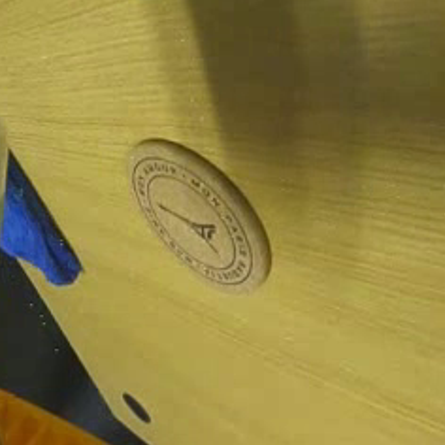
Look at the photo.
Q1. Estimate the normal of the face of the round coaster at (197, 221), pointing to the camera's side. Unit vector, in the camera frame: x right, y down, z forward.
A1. x=-0.61, y=0.62, z=-0.49

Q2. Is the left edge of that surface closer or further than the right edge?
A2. Further

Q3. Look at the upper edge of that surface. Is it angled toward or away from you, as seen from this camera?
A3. Toward

